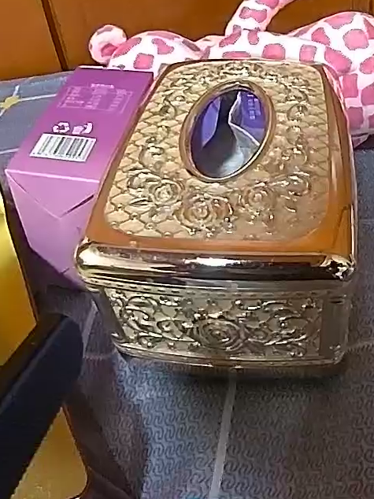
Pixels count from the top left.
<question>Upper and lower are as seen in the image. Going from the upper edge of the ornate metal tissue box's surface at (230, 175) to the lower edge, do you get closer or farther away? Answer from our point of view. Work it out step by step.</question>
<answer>Normal (right, down, forward): [-0.18, -0.63, -0.76]
Result: Closer</answer>
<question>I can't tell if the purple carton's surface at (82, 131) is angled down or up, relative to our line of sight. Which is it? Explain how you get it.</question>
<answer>Normal (right, down, forward): [-0.03, -0.63, -0.77]
Result: Up</answer>
